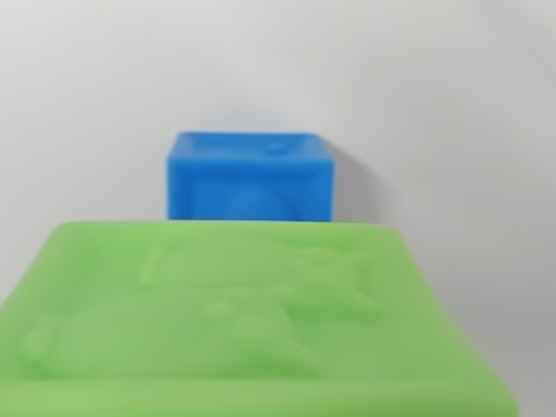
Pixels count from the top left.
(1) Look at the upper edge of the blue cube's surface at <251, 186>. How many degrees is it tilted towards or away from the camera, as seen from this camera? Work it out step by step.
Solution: Normal (right, down, forward): (0.05, 0.20, -0.98)
Result: towards the camera by 10°
